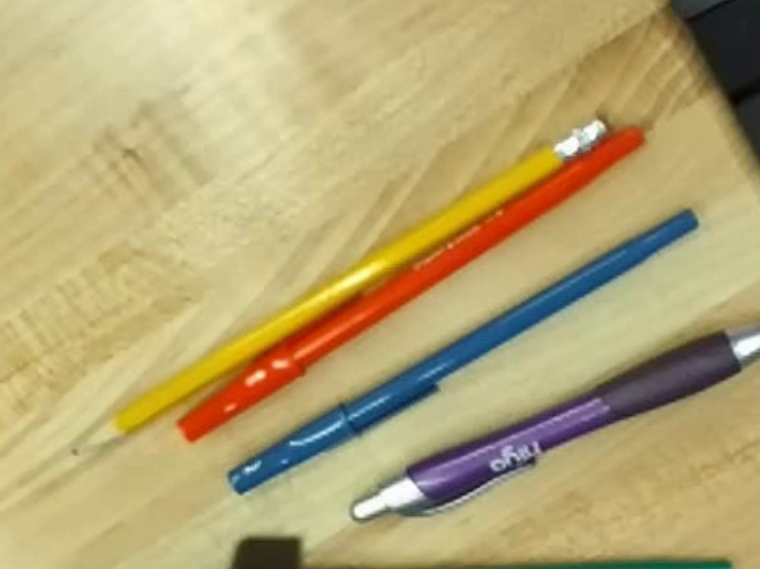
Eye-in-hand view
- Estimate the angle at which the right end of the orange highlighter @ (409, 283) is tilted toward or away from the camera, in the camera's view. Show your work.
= Ends: right (642, 134); left (180, 430)
Axis, left to right (right, down, forward): x=0.84, y=-0.54, z=-0.11
Result: 5° toward
